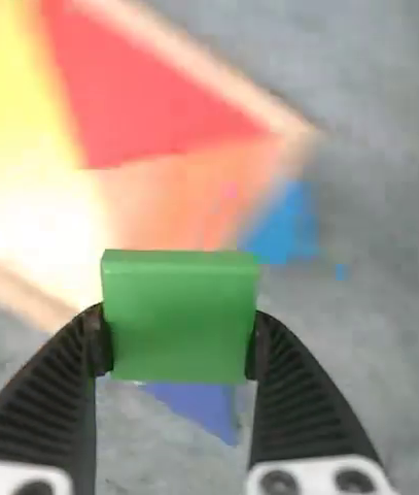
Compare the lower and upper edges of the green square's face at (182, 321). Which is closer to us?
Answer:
The upper edge
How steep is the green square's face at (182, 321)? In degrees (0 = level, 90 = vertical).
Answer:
14°
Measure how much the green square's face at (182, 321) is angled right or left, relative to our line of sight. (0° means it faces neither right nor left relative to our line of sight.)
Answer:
4° left
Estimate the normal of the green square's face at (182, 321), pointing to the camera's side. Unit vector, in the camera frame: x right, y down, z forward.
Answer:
[0.00, 0.44, -0.90]
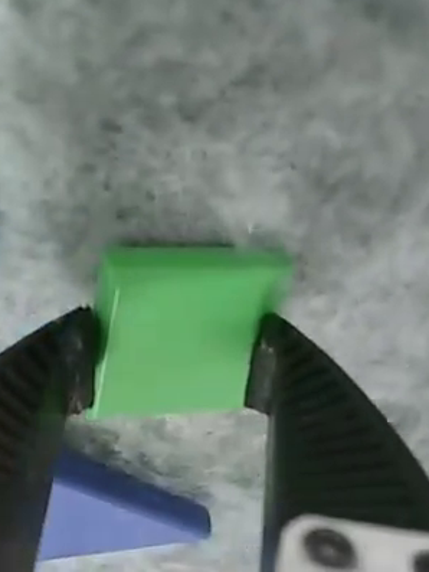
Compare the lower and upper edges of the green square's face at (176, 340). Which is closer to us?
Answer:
The upper edge
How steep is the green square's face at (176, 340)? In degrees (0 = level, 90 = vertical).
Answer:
11°
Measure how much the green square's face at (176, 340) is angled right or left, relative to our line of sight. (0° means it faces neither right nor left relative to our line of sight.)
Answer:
16° right
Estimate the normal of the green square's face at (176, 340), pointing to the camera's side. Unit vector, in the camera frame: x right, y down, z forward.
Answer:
[0.26, 0.59, -0.77]
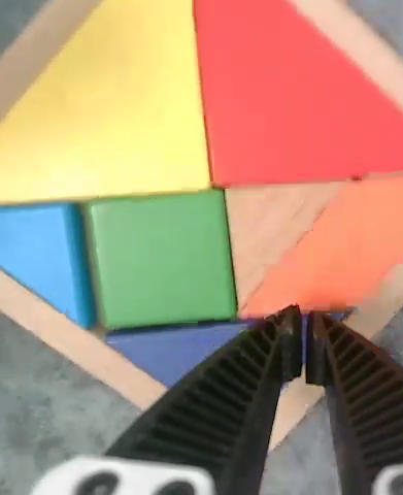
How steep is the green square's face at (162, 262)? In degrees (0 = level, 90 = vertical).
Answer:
0°
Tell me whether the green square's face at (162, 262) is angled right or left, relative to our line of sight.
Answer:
Left
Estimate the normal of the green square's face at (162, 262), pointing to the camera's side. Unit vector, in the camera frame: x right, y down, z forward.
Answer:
[-0.17, 0.15, -0.97]
